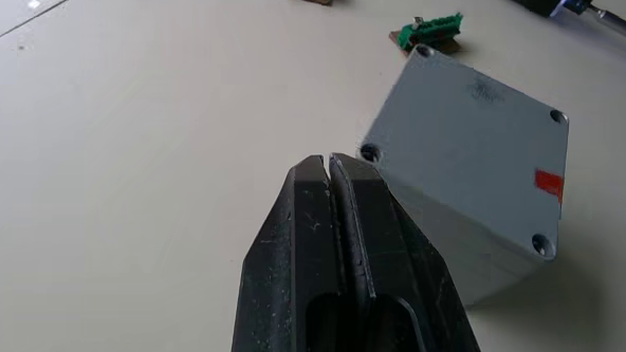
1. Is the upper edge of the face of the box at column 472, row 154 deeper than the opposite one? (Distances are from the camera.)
Yep
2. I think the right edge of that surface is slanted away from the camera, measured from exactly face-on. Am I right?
Yep
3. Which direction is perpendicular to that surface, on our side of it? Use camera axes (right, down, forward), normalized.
(0.22, -0.53, -0.82)
